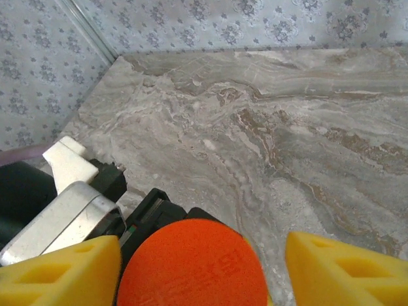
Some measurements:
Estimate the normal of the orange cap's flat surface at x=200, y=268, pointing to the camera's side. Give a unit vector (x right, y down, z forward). x=-0.05, y=-0.61, z=-0.79
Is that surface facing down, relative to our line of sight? no
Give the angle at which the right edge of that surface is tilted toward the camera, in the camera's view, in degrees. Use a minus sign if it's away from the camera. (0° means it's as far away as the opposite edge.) 4
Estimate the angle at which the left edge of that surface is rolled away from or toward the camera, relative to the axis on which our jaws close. away from the camera by 3 degrees
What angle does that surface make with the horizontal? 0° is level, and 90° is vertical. 18 degrees
